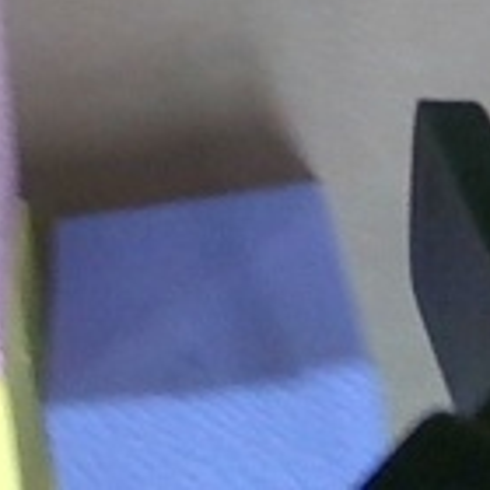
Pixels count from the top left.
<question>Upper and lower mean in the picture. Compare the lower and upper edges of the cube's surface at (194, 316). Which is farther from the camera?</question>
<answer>the upper edge</answer>
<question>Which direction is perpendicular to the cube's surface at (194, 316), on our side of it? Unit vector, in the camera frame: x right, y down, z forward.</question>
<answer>x=-0.11, y=-0.82, z=-0.56</answer>
